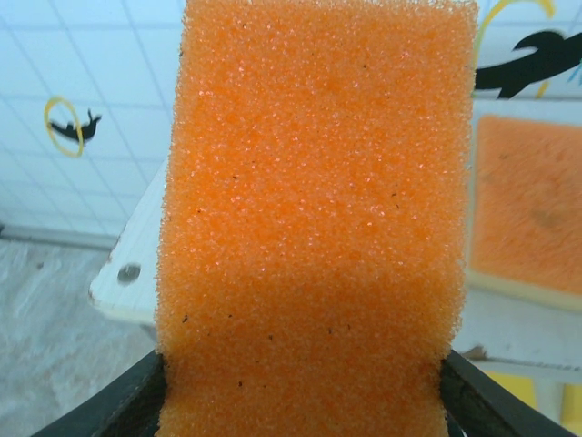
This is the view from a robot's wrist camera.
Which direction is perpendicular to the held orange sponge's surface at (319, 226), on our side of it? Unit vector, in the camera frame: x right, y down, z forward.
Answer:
x=-0.05, y=-0.09, z=-0.99
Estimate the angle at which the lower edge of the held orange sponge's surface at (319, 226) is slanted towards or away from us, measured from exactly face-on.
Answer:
Towards us by 4°
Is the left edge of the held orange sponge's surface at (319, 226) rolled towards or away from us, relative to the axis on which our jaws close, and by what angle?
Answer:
Away from us by 1°
